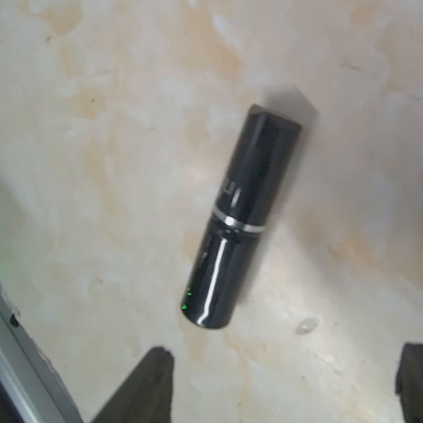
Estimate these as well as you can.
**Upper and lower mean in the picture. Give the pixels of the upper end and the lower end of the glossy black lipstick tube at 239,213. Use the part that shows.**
275,113 and 199,326

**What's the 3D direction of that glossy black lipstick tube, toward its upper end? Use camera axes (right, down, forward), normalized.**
x=0.32, y=-0.88, z=-0.35

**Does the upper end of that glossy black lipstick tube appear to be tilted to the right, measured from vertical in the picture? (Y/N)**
Y

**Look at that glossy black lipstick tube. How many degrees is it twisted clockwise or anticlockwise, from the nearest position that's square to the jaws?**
22 degrees clockwise

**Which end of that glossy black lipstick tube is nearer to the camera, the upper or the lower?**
upper

